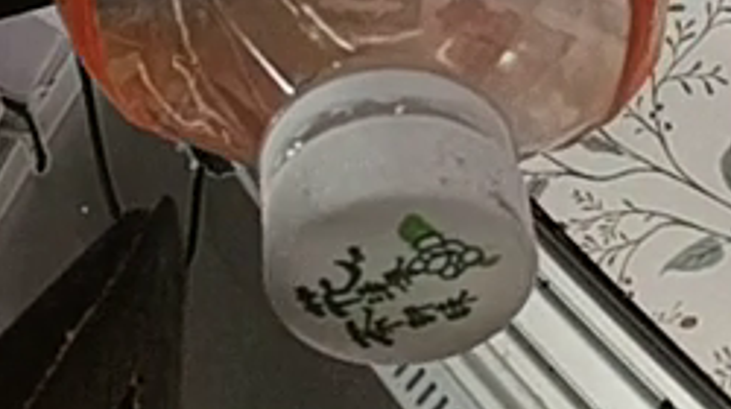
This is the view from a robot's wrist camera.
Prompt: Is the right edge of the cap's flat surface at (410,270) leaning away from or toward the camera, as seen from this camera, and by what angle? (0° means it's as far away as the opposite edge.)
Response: Away from the camera by 6°.

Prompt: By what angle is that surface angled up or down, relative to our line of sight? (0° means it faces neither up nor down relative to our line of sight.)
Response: Down by 42°.

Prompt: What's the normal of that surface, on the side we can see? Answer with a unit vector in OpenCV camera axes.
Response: x=0.04, y=0.62, z=-0.78

